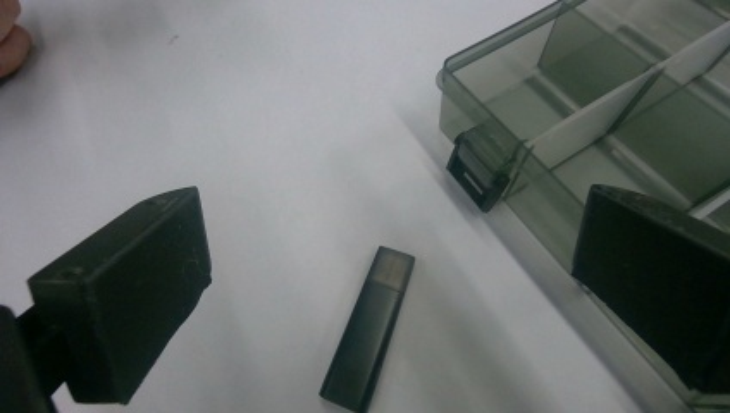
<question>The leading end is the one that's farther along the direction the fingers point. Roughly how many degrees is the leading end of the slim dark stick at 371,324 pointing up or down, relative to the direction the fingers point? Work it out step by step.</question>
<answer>Ends: upper 395,250; lower 343,407
Axis, lower to upper (right, down, forward): [0.33, -0.86, 0.39]
Fingers: [-0.01, -0.31, 0.95]
Result: Up by 48 degrees.</answer>
